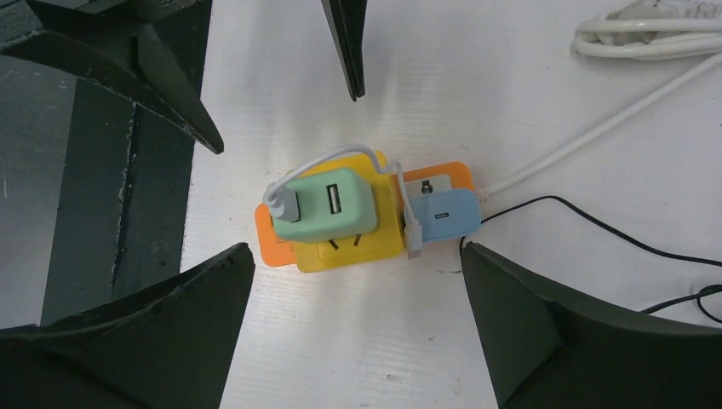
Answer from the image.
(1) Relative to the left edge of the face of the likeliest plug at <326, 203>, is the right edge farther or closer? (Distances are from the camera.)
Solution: closer
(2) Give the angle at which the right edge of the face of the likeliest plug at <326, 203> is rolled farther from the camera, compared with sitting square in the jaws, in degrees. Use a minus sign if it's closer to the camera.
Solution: -4
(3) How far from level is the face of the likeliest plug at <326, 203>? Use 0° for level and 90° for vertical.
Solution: 7 degrees
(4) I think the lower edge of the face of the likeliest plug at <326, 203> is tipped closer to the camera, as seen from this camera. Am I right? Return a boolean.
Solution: true
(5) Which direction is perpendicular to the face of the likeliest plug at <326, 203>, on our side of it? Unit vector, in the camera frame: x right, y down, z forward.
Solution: [-0.08, -0.16, -0.98]
